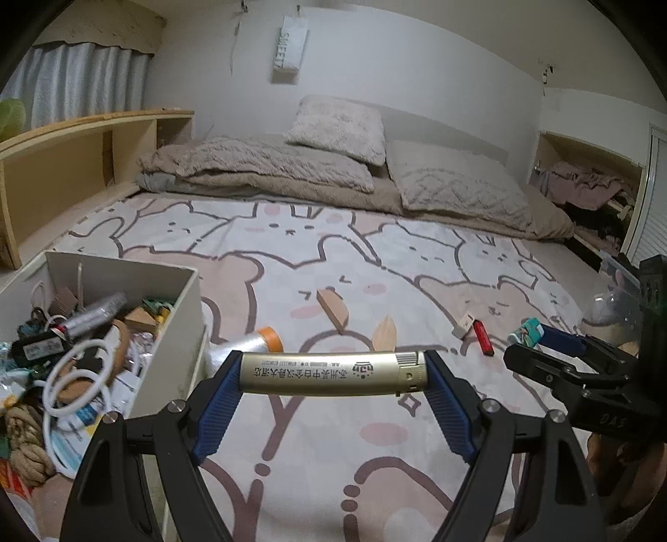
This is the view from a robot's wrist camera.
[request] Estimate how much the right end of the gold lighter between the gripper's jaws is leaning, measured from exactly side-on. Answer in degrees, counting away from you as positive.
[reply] -3
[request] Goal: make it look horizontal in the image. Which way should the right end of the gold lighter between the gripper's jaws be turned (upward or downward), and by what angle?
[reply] 0 deg
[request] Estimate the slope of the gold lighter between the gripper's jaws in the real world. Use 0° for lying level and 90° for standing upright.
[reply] 9 deg
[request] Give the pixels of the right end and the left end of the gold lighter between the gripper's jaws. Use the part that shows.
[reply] column 427, row 372 and column 239, row 372
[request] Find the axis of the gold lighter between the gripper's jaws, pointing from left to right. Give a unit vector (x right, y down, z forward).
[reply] [1.00, -0.02, -0.04]
